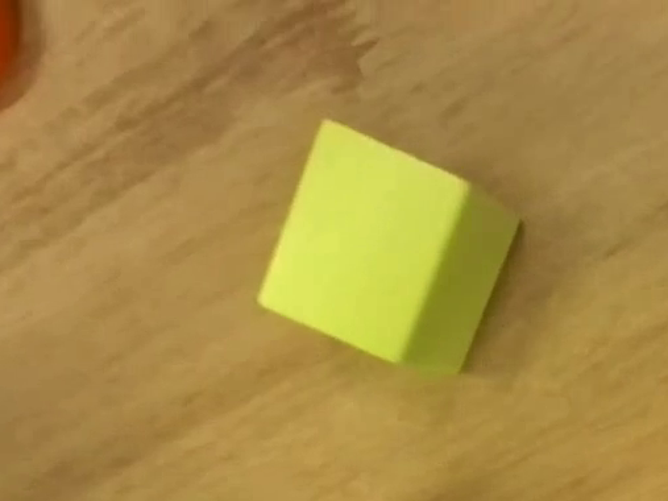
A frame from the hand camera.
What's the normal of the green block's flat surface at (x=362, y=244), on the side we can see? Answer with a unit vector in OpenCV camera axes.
[-0.35, -0.10, -0.93]

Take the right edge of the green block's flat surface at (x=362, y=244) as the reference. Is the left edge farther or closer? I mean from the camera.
farther

